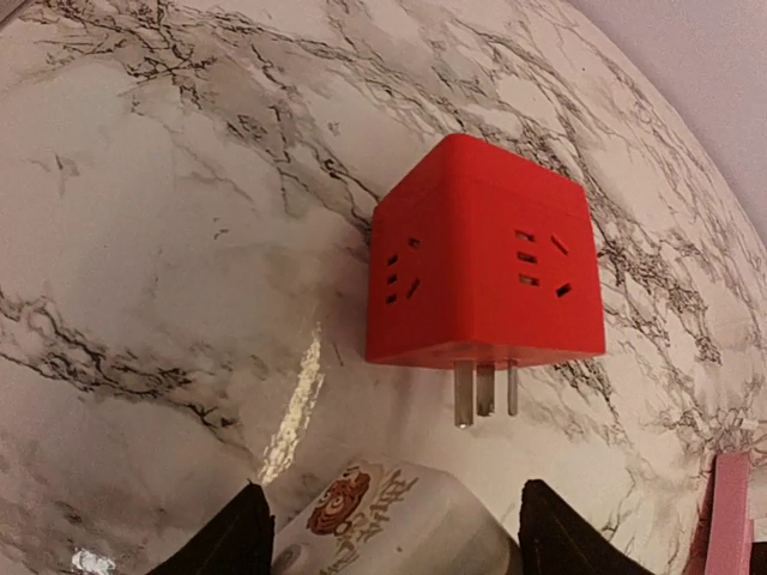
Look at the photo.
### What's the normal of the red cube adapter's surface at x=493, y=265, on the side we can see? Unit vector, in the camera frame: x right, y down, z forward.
[0.39, -0.24, -0.89]

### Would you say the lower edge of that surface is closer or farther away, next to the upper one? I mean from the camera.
closer

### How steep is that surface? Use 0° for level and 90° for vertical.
1°

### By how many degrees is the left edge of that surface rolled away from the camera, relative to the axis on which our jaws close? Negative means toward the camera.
-25

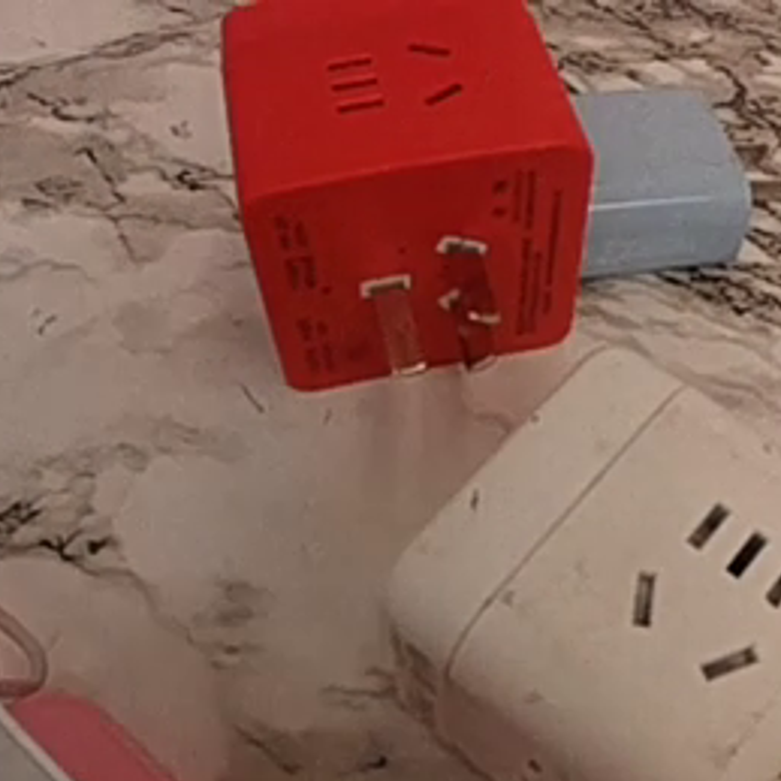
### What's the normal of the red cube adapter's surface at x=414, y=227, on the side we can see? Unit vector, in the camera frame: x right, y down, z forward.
[0.18, 0.80, -0.58]

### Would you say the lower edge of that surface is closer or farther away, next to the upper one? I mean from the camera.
farther away

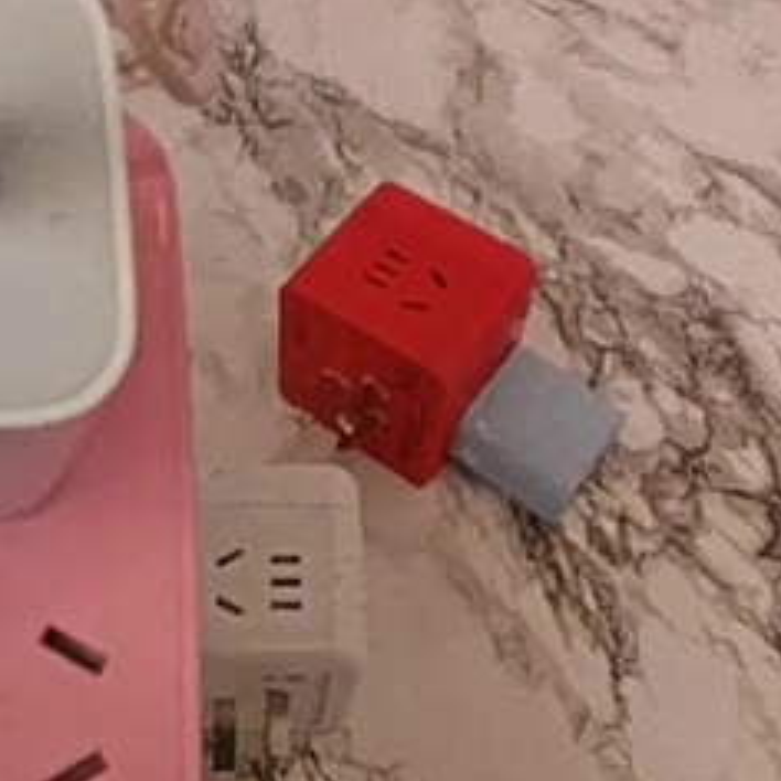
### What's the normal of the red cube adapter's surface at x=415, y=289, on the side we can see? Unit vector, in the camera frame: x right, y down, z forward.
[0.10, -0.58, -0.81]

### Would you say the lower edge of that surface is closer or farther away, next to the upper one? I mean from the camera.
closer

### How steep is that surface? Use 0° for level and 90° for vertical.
1°

